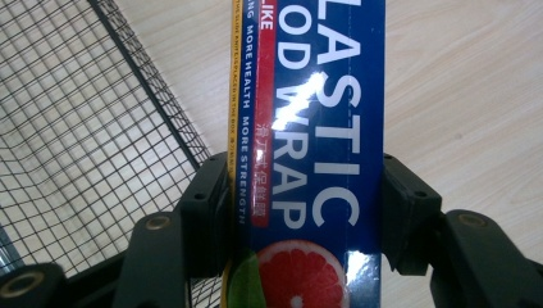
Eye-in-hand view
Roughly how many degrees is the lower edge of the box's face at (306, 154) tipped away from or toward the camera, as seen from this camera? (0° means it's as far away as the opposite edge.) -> toward the camera by 4 degrees
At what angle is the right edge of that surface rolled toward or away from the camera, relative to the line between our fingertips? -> away from the camera by 5 degrees
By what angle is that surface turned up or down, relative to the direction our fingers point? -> up by 21 degrees
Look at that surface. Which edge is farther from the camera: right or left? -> the right edge
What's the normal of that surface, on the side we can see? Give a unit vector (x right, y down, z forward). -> [0.08, -0.07, -0.99]
